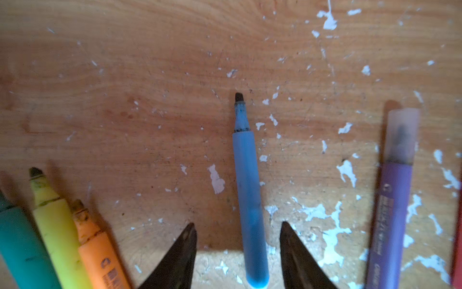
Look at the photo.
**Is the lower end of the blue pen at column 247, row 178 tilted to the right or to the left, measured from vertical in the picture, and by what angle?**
5 deg right

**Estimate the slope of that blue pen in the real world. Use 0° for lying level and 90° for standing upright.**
0 deg

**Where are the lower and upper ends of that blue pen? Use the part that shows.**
column 258, row 288 and column 239, row 92

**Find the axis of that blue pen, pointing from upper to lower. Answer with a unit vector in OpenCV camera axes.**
x=0.10, y=1.00, z=-0.01

